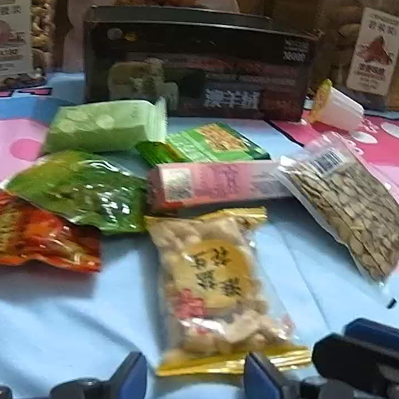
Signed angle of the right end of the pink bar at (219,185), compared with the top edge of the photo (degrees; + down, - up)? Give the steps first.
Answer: Ends: right (290,183); left (148,189)
Result: -3
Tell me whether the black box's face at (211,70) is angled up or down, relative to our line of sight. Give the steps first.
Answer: Normal (right, down, forward): [0.23, 0.53, -0.81]
Result: Down.
